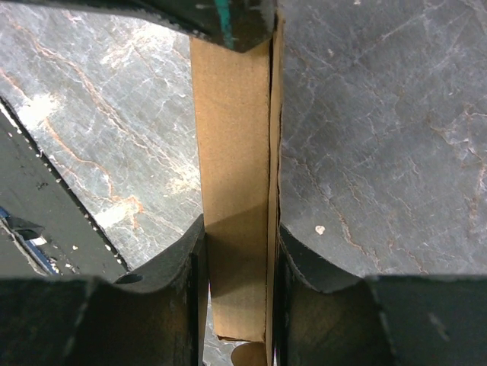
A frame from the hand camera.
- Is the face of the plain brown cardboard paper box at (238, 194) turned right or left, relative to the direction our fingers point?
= Left.
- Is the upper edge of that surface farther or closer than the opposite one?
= Closer.
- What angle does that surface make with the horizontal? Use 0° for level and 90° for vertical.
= 5°.
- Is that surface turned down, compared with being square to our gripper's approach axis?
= No.
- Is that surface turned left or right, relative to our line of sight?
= Left.
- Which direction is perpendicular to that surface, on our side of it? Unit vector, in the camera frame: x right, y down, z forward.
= x=-0.20, y=0.37, z=-0.91
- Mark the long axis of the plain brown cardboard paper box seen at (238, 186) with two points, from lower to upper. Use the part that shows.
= (244, 357) and (232, 17)
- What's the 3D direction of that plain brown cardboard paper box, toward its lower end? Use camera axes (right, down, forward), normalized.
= x=0.02, y=0.93, z=0.38
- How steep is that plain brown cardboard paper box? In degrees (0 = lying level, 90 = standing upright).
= 0°.
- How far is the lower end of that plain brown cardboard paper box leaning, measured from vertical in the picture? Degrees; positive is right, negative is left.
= 2
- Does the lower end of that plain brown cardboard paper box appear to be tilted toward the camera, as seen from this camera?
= No.
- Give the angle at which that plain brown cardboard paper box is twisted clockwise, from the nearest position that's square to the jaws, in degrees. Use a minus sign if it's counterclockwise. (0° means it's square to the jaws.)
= -1
